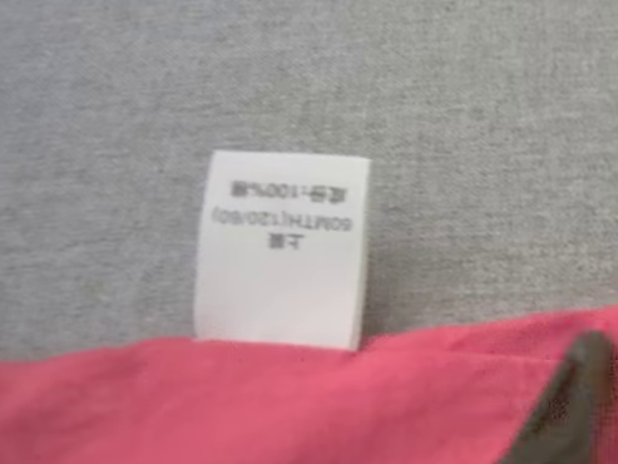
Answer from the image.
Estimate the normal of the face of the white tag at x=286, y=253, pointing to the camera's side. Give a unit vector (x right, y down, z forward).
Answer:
[-0.40, 0.14, -0.91]
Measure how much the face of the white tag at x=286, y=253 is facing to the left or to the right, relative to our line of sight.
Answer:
25° left.
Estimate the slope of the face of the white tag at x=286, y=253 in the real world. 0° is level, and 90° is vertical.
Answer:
39°.
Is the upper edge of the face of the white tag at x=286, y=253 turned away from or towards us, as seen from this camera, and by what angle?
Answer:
11° towards.
